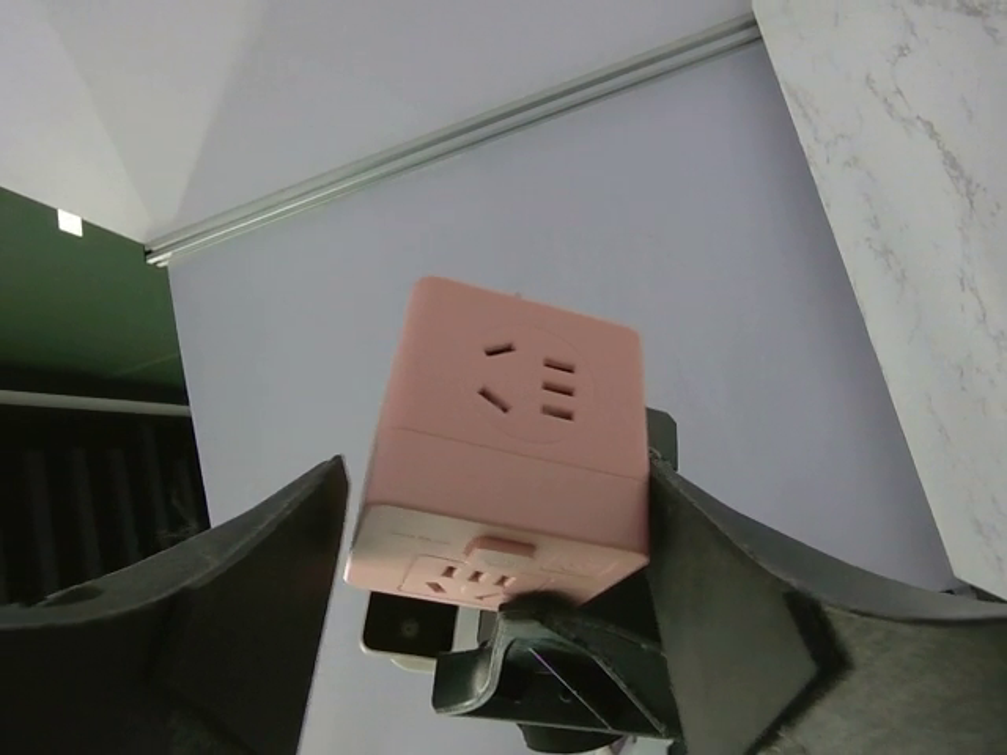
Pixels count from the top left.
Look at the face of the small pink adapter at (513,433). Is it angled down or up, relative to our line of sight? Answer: Up
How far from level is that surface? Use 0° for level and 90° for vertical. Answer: 57 degrees
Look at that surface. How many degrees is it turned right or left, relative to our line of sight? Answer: Right by 18 degrees
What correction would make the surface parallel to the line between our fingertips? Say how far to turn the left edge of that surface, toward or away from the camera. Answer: Turn it away from the camera by 15 degrees
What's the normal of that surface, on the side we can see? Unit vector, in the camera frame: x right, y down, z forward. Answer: [0.26, -0.50, -0.83]
